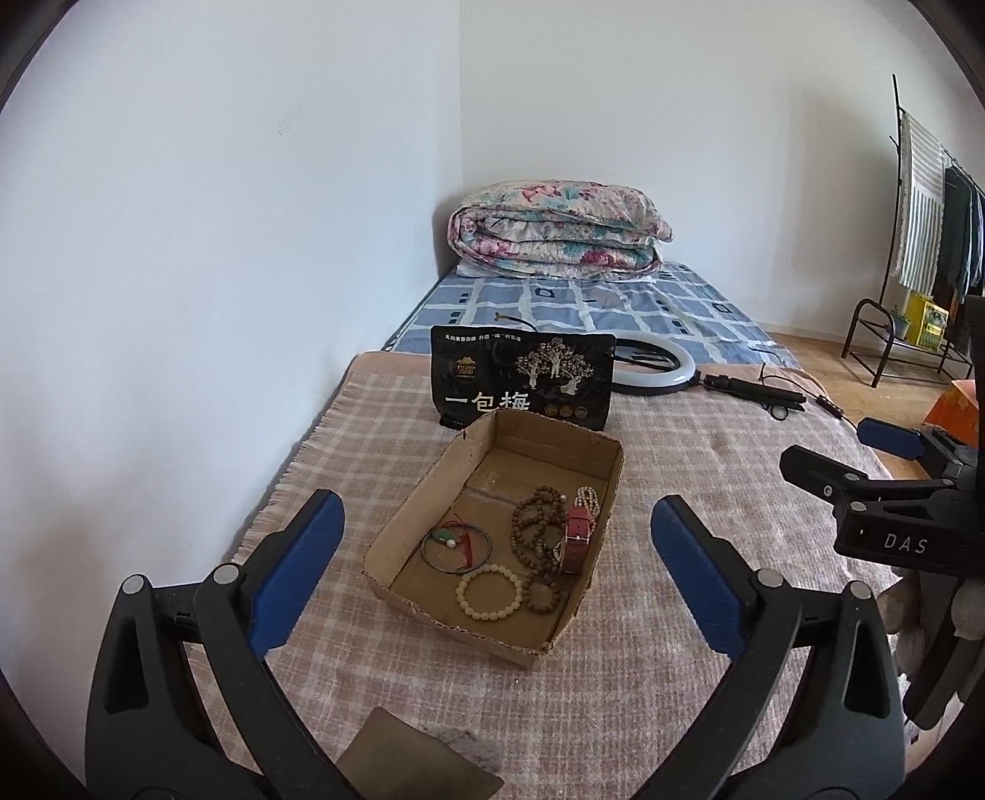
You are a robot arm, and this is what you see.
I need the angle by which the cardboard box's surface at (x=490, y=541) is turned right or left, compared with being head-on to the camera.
1° left

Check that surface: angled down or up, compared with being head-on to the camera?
up

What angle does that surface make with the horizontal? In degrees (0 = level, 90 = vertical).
1°

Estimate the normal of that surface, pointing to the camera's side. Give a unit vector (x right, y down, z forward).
(-0.02, -0.83, -0.56)

